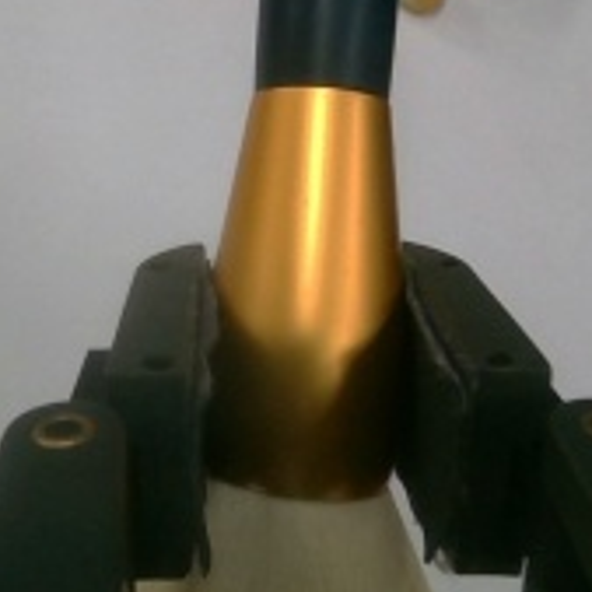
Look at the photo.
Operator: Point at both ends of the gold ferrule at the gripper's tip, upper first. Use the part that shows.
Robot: [316, 88] and [303, 498]
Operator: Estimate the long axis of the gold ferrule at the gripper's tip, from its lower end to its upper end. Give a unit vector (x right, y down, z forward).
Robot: x=0.03, y=-1.00, z=0.07
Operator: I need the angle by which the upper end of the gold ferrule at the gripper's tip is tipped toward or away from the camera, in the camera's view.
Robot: 5 degrees away
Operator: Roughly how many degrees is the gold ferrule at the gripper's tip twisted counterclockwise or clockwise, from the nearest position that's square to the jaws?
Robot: 3 degrees clockwise
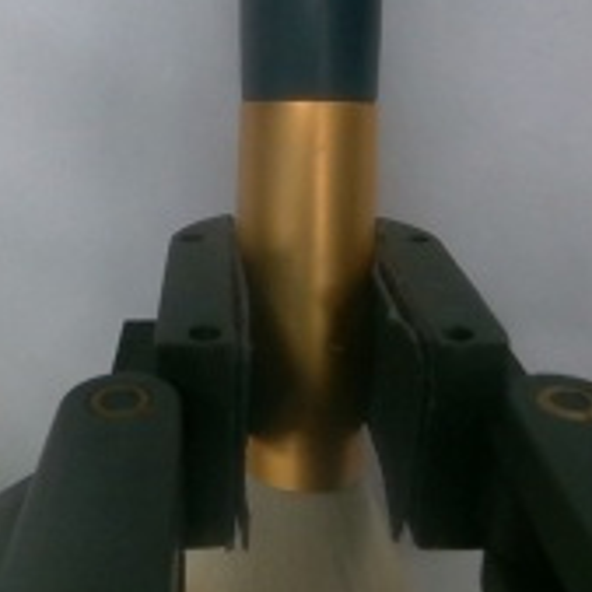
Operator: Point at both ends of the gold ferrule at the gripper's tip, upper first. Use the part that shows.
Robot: [309, 103] and [307, 489]
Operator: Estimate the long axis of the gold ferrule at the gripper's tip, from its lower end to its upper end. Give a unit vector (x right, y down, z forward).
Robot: x=0.01, y=-0.96, z=-0.29
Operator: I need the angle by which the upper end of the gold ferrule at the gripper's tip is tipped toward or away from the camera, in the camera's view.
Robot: 18 degrees toward
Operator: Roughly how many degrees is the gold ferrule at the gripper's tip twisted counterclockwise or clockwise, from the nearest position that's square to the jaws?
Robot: 1 degree counterclockwise
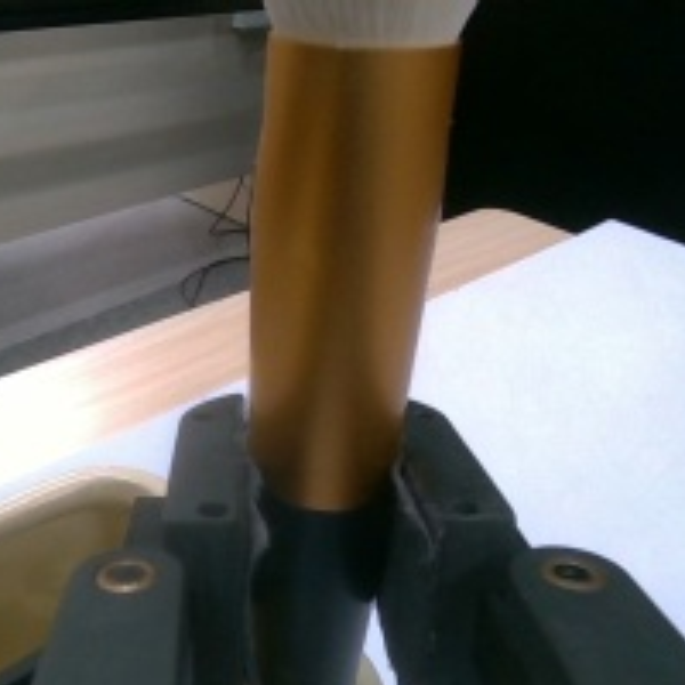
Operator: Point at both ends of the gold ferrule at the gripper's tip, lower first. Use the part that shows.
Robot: [314, 509] and [371, 40]
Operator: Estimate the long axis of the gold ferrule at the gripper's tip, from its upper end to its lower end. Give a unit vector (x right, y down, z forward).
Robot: x=-0.11, y=0.95, z=0.30
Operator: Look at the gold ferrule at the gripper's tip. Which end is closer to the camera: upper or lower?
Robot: Upper
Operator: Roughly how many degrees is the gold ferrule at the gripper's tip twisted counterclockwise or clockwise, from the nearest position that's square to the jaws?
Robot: 4 degrees clockwise
